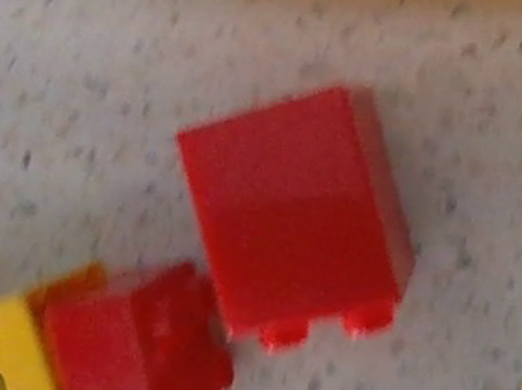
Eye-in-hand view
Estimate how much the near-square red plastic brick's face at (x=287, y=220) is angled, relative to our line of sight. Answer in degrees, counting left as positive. 14
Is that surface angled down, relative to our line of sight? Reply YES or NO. YES
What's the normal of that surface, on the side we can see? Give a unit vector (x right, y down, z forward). [-0.27, 0.12, -0.96]
